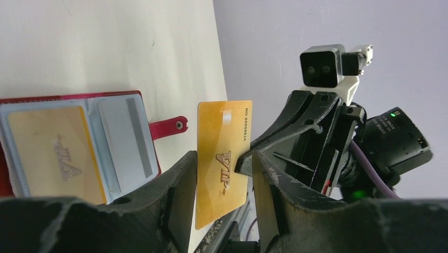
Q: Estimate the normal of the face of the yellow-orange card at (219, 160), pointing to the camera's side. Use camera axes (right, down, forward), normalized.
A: [0.69, 0.14, -0.71]
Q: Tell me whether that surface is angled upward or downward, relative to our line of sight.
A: down
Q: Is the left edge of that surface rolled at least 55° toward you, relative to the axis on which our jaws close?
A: no
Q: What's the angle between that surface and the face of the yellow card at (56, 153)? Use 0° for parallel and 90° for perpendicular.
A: 36°
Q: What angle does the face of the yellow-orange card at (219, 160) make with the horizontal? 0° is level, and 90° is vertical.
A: 34°
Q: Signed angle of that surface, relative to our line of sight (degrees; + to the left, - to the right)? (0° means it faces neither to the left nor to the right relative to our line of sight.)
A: -44
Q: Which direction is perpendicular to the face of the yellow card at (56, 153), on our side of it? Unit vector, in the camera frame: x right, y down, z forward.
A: [0.96, -0.13, -0.23]
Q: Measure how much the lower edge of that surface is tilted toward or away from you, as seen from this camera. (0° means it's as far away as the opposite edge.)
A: toward by 6°
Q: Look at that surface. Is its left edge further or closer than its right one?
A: closer
